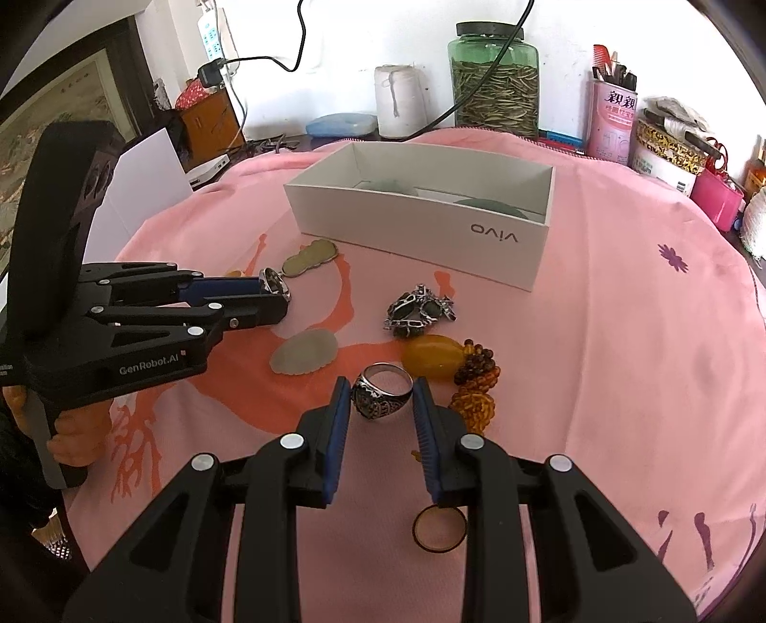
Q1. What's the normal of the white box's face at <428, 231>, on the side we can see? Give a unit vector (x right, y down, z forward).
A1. (-0.50, 0.70, -0.51)

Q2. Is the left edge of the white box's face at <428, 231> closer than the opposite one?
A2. No.

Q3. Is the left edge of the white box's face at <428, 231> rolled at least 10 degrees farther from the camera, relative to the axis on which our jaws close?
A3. Yes.

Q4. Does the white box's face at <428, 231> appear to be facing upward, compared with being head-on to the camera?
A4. No.

